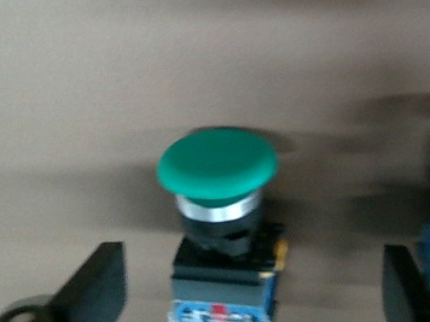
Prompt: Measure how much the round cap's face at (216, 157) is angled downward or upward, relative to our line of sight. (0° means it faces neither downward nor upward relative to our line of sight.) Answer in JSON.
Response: {"direction": "up", "degrees": 55}

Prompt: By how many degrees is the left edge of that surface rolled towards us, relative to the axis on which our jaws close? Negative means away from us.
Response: 1

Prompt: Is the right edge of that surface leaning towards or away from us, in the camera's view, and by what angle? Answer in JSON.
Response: {"direction": "towards", "degrees": 7}

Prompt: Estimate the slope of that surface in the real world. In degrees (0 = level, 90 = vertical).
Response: 81 degrees

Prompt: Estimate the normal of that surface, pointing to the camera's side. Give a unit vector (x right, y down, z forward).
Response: (-0.08, -0.81, -0.58)

